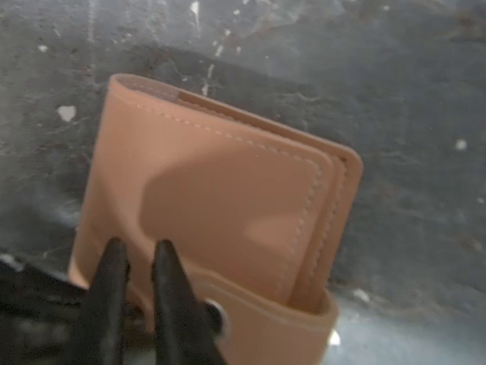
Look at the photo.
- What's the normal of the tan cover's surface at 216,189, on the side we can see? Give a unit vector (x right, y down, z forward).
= (-0.09, 0.38, -0.92)
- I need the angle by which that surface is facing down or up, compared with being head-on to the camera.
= 23° down
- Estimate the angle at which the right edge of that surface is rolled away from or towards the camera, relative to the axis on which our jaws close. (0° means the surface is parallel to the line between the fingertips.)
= 21° towards
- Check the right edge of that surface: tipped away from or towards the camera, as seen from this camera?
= Towards
